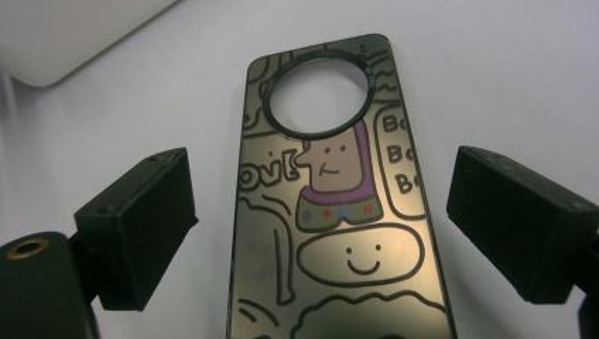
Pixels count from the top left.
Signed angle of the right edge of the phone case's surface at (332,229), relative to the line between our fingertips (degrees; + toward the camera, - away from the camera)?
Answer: 13
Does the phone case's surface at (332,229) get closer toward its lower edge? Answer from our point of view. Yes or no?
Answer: yes
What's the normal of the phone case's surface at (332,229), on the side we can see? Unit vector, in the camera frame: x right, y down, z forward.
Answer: [-0.22, -0.45, -0.87]
